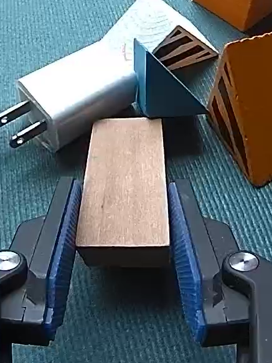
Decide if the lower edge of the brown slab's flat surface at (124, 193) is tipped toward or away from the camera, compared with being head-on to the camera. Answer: toward the camera
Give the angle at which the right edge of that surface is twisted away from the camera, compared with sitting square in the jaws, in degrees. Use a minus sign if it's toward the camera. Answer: -3
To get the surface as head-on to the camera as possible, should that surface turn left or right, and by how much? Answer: turn it right by 2 deg
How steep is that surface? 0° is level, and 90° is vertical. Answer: 10 deg
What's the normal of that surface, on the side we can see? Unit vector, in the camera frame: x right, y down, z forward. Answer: x=-0.01, y=-0.60, z=-0.80
